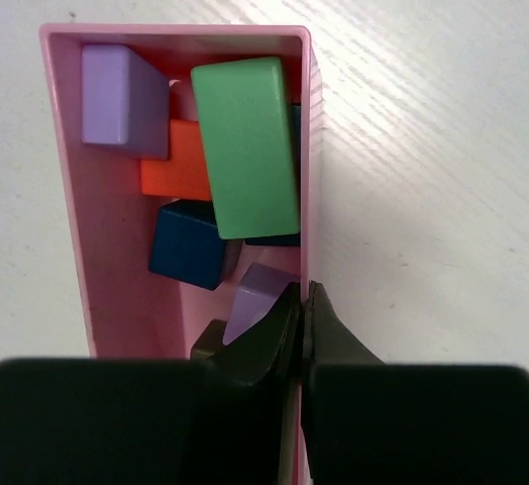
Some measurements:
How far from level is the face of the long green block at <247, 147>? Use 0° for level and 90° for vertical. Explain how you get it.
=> Normal (right, down, forward): x=-0.17, y=0.29, z=-0.94
Up: x=-0.09, y=0.25, z=-0.96
Result: 5 degrees.
